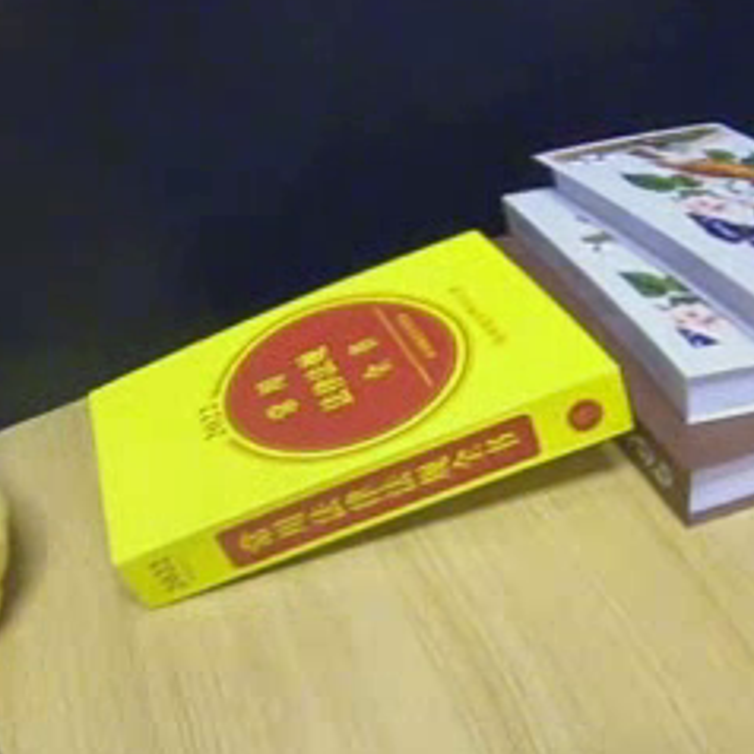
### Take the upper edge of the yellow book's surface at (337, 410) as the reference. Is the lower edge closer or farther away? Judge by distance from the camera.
Closer

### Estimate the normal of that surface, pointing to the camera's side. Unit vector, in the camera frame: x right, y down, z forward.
[-0.34, -0.76, -0.56]

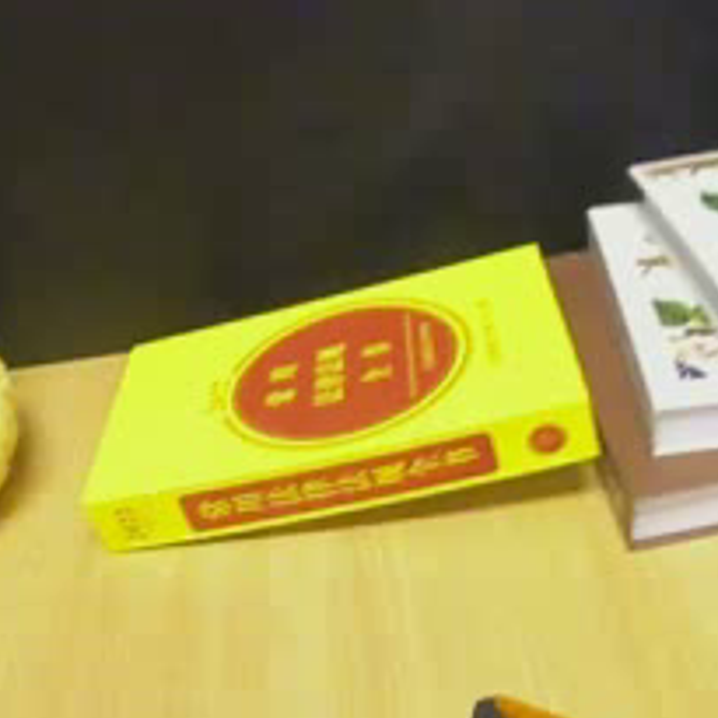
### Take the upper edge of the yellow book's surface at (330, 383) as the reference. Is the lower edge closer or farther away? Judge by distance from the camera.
Closer

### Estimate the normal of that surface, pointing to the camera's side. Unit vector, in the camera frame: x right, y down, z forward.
[-0.29, -0.80, -0.53]

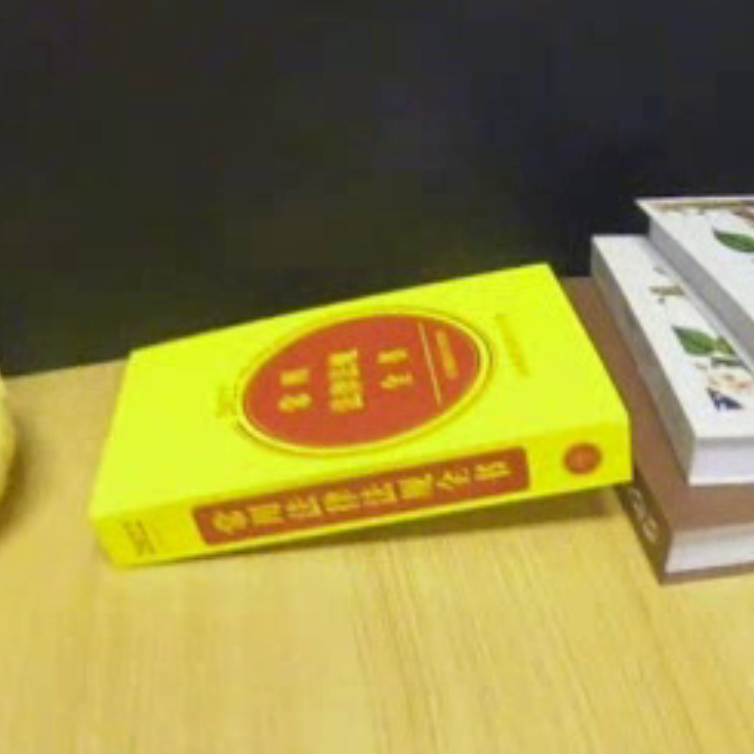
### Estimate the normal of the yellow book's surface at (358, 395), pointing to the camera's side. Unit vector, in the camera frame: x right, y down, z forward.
[-0.23, -0.81, -0.53]

